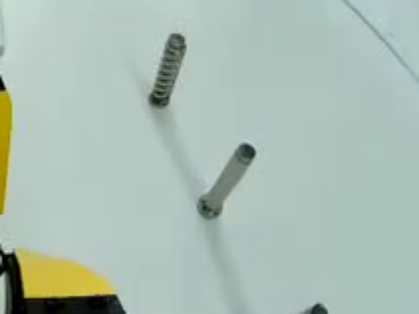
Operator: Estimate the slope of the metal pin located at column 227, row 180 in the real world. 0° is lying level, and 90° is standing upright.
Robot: 90°.
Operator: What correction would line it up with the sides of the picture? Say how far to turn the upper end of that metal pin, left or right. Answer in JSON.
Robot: {"turn": "left", "degrees": 35}
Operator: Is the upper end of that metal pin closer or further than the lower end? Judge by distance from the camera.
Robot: Closer.
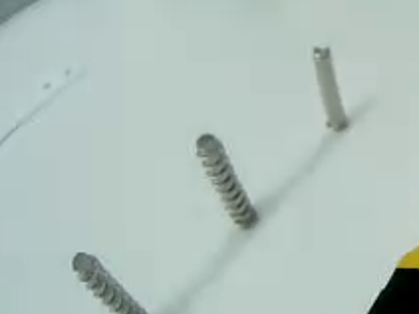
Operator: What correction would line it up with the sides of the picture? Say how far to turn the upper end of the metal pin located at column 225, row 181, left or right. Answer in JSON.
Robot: {"turn": "right", "degrees": 27}
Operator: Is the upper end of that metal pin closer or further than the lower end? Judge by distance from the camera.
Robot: Closer.
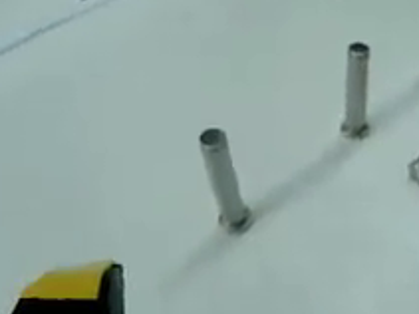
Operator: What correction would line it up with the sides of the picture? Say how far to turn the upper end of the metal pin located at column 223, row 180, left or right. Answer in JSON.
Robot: {"turn": "right", "degrees": 17}
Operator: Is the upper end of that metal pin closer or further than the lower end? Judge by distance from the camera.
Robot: Closer.
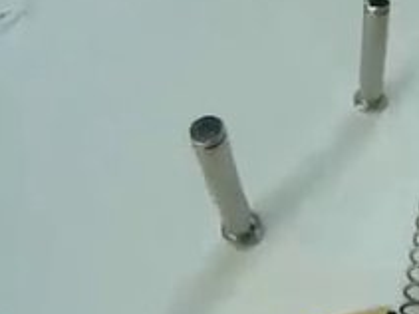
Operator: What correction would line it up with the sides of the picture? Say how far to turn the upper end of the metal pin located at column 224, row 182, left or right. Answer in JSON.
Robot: {"turn": "right", "degrees": 19}
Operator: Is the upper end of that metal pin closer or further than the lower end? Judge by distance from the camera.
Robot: Closer.
